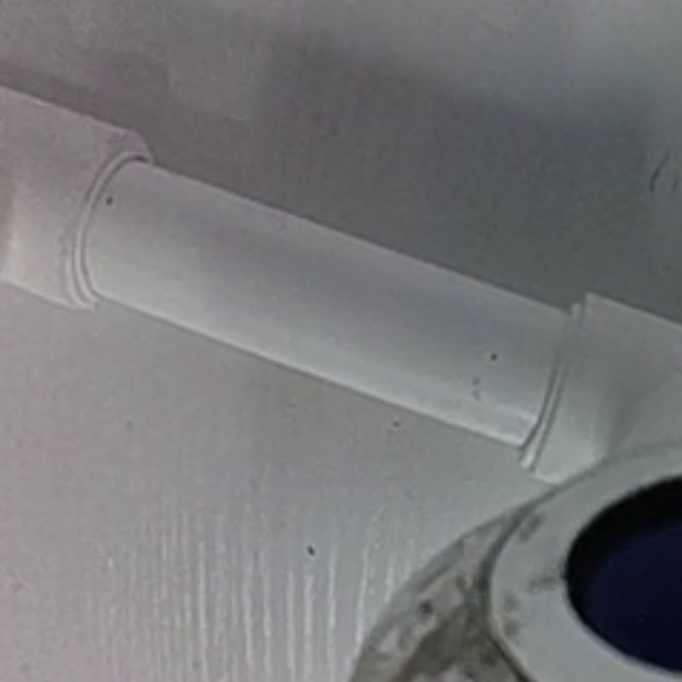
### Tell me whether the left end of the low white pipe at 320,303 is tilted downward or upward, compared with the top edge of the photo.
Up

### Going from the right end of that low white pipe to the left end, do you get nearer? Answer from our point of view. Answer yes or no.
No

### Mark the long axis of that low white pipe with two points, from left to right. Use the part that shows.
93,214 and 548,388

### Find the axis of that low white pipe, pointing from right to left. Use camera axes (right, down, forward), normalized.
[-0.93, -0.34, 0.17]

